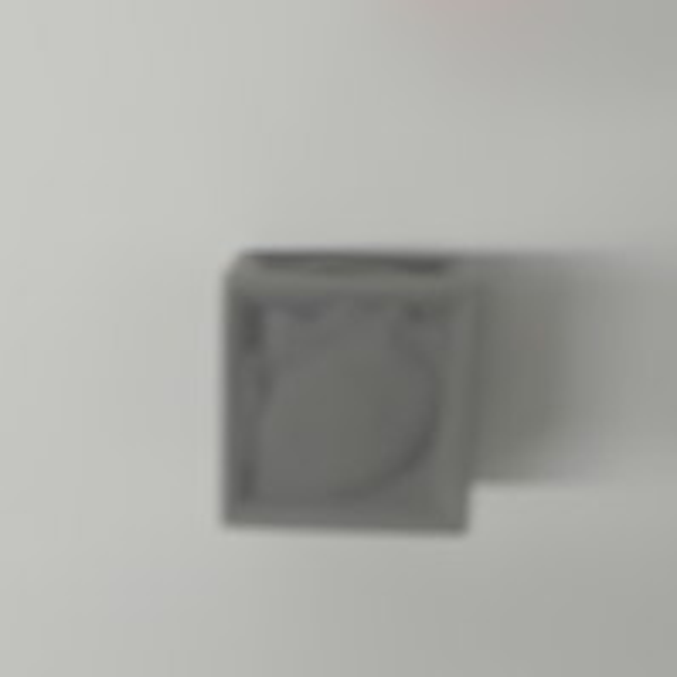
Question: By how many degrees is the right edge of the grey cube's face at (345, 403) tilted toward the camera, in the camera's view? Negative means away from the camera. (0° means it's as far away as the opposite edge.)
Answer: -1

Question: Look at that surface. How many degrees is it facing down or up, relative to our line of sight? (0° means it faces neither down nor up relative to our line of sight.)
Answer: down by 8 degrees

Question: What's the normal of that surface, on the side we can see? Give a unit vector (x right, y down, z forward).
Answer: (0.01, 0.09, -1.00)

